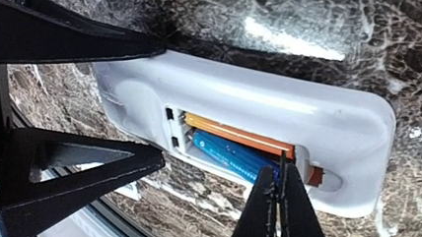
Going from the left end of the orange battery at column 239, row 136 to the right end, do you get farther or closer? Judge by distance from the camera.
closer

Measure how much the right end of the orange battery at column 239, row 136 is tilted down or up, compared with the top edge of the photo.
18° down

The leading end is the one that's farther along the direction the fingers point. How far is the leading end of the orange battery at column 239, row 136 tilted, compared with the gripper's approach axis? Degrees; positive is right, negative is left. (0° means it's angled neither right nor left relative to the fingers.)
-65

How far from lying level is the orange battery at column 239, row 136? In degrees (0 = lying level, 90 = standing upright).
1°

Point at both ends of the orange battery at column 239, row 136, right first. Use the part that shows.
column 295, row 153 and column 184, row 117

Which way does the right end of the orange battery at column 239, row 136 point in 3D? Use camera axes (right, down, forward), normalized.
[0.81, 0.27, -0.52]

